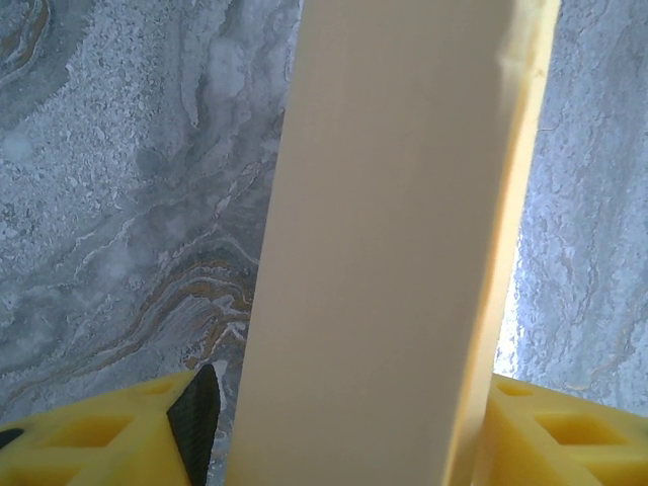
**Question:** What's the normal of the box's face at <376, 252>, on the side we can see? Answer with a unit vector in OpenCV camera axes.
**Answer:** [-0.35, 0.01, -0.94]

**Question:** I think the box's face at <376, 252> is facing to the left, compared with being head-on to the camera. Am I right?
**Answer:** yes

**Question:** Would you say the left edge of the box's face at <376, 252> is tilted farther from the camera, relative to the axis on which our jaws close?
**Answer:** yes

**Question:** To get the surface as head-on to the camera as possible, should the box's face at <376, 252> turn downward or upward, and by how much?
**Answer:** turn it 2° upward

